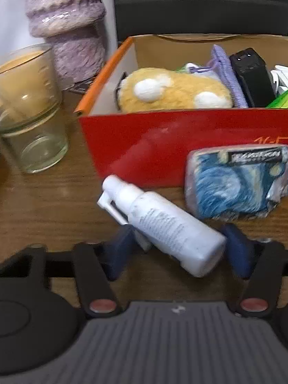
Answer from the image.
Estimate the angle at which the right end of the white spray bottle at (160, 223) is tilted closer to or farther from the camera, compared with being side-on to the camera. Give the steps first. Ends: right (220, 260); left (102, 183)
Axis, left to right (right, down, forward): [0.66, 0.40, -0.64]
Result: 36 degrees closer
